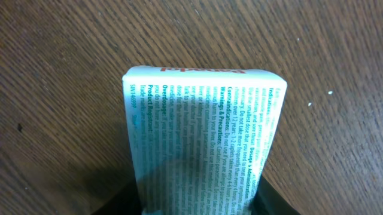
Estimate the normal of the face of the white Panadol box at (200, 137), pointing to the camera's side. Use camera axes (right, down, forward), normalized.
[0.00, 0.32, -0.95]
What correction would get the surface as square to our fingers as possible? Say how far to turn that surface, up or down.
Turn it down by 6°.
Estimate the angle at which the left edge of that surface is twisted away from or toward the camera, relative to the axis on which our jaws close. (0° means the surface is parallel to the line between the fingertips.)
0°.
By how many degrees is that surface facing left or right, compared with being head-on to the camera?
Right by 3°.
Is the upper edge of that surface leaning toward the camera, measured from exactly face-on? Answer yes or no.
Yes.
